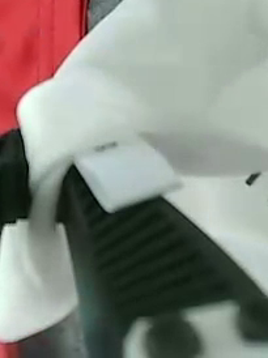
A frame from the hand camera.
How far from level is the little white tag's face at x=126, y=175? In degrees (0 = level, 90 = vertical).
59 degrees
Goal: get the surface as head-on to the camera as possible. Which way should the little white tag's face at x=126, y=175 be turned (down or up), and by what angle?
turn it 56 degrees down
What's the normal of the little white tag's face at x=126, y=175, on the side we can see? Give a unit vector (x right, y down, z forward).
x=0.05, y=-0.82, z=-0.56
